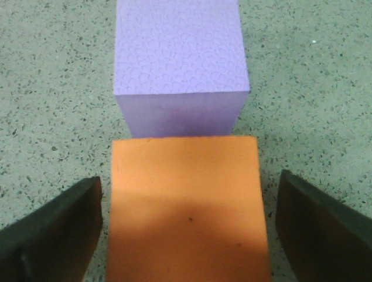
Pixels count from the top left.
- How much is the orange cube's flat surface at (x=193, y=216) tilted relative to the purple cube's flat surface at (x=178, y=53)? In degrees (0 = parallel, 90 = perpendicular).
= 4 deg
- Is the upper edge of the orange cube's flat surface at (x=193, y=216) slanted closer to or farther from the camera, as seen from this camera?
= farther from the camera
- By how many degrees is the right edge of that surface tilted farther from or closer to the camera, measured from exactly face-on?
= 0 deg
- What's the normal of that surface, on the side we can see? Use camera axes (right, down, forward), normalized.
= x=-0.02, y=-0.38, z=-0.92
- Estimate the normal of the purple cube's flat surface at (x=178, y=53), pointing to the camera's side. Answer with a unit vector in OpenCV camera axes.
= x=0.00, y=-0.33, z=-0.95
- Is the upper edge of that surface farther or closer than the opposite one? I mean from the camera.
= farther
